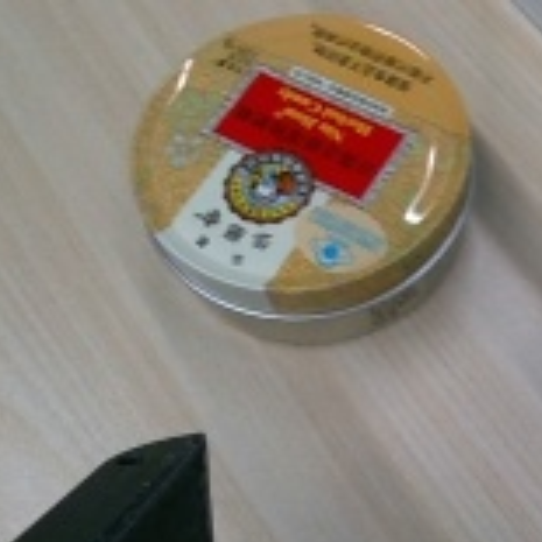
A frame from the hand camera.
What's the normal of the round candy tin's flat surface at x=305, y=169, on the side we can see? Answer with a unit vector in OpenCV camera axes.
x=-0.19, y=-0.51, z=-0.84
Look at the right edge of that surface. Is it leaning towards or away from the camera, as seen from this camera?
towards
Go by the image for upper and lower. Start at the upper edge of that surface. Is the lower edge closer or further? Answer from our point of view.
closer
